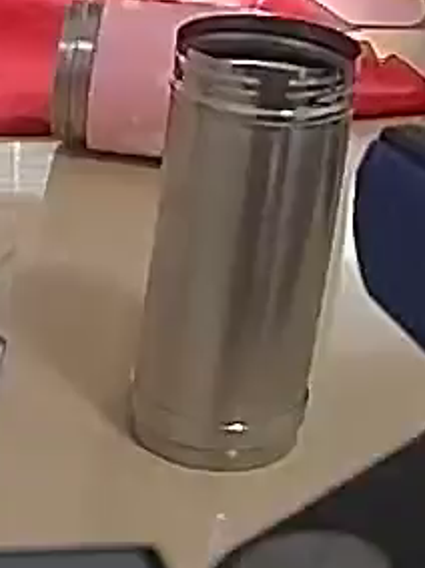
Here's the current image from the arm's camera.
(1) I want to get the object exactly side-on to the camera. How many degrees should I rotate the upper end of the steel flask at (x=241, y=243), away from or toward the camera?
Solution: turn it 23 degrees away from the camera
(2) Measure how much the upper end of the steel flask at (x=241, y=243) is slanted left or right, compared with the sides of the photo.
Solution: 7 degrees right
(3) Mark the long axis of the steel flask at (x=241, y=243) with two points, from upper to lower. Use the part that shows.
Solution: (x=266, y=13) and (x=208, y=471)
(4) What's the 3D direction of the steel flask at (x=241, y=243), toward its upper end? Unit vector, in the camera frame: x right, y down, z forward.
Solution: x=0.10, y=-0.91, z=-0.40
